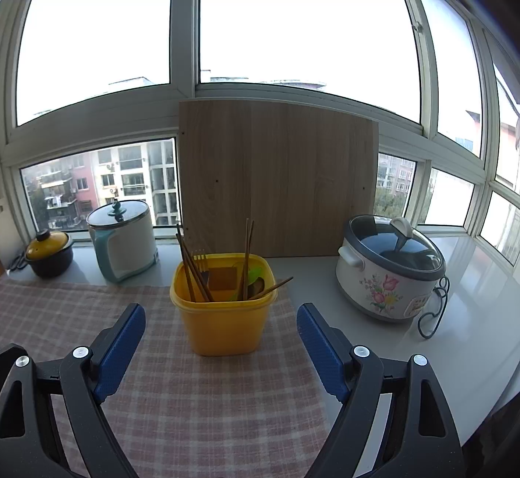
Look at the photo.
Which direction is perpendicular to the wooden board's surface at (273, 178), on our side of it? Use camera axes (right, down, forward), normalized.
x=0.16, y=0.35, z=-0.92
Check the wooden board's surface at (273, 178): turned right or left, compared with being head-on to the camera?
Right.
